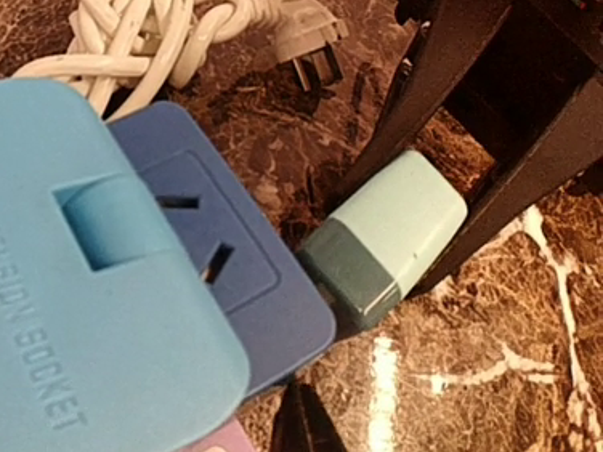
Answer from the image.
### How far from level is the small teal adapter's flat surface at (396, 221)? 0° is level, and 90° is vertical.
7 degrees

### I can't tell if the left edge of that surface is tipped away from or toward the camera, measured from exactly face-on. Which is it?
toward the camera

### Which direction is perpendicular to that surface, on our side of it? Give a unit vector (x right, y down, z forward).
(0.27, -0.36, -0.89)

